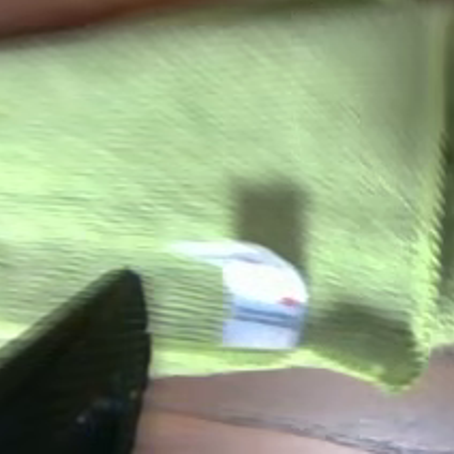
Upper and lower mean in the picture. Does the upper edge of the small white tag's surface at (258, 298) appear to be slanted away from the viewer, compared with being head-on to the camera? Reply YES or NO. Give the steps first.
Normal (right, down, forward): x=-0.52, y=0.15, z=-0.84
Result: NO
